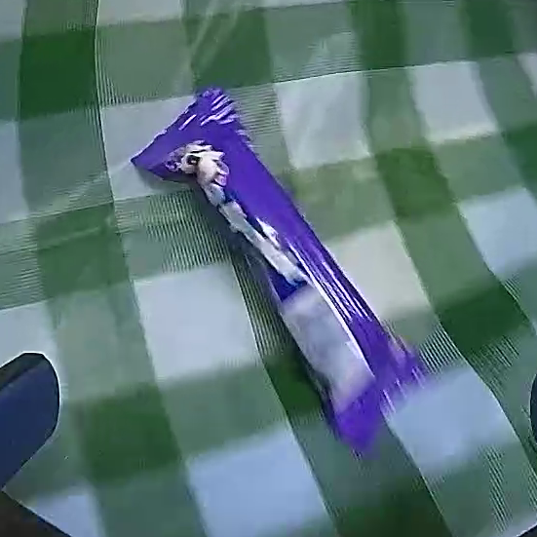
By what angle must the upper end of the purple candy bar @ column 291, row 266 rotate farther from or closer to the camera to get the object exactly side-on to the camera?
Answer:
Turn it 7° closer to the camera
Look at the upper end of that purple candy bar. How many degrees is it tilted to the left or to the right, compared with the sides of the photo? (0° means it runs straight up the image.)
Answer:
35° left
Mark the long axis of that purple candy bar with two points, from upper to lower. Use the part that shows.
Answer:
column 181, row 105 and column 403, row 425
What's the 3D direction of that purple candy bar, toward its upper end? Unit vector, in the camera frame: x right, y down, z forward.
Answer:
x=-0.56, y=-0.82, z=0.13
